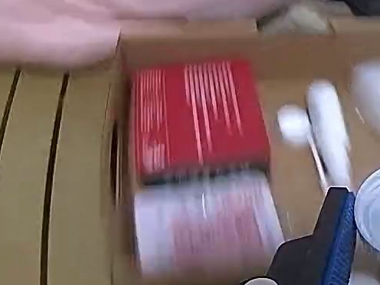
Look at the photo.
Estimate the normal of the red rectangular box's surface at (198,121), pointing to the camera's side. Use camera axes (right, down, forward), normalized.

[-0.06, -0.59, -0.81]

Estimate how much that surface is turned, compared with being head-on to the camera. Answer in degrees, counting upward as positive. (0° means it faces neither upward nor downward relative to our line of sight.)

39

